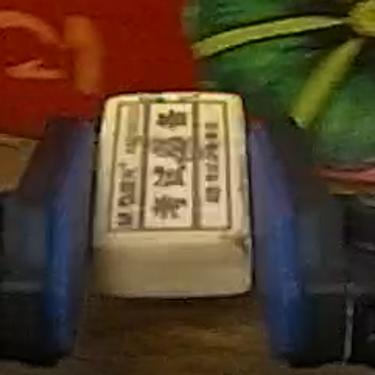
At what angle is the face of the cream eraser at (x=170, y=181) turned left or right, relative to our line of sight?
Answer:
5° left
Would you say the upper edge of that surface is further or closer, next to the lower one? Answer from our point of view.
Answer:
further
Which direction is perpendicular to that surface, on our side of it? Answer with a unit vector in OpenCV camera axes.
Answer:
x=-0.05, y=-0.71, z=-0.70
